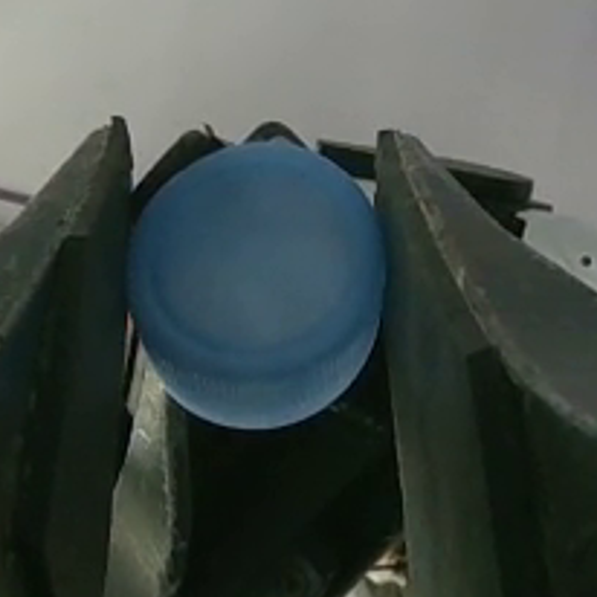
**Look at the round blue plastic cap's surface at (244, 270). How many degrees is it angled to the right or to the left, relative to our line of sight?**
Left by 5 degrees

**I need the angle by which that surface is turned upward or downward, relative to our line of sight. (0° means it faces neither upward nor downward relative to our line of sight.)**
Up by 17 degrees

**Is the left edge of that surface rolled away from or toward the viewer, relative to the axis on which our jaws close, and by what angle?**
Away by 3 degrees

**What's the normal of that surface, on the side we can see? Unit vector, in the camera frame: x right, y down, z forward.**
x=-0.04, y=-0.28, z=-0.96

